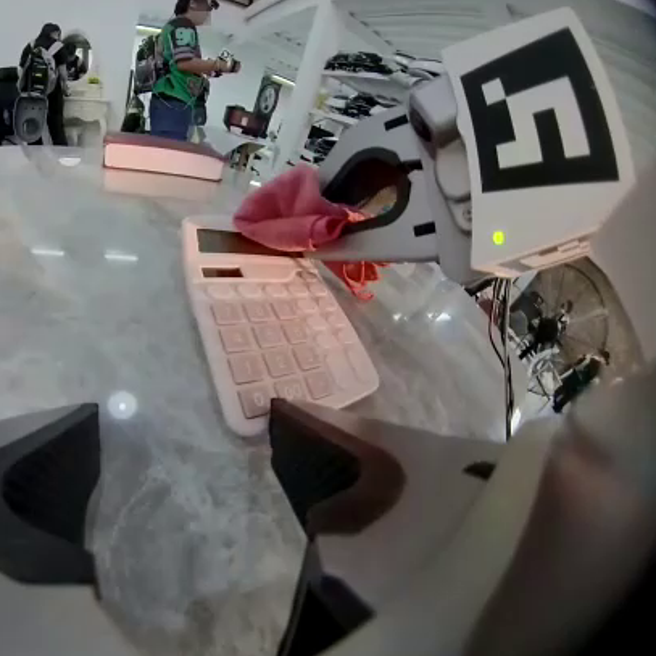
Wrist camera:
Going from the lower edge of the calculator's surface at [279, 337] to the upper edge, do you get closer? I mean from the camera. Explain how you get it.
Normal (right, down, forward): [0.58, -0.54, -0.61]
Result: no

